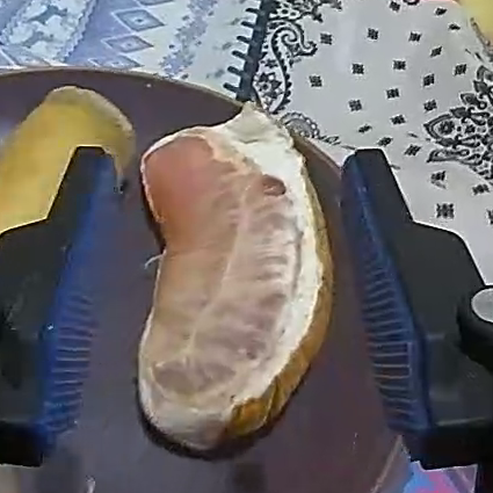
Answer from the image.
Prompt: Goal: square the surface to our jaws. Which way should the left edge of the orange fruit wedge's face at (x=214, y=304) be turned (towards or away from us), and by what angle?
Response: Turn it towards us by 21 degrees

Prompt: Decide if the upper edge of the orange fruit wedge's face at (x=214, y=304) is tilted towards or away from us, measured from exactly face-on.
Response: Away from us

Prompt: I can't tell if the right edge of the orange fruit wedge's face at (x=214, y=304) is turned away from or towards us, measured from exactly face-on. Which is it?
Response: Towards us

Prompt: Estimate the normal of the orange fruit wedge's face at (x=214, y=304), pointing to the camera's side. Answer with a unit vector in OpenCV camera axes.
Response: [-0.34, -0.55, -0.77]

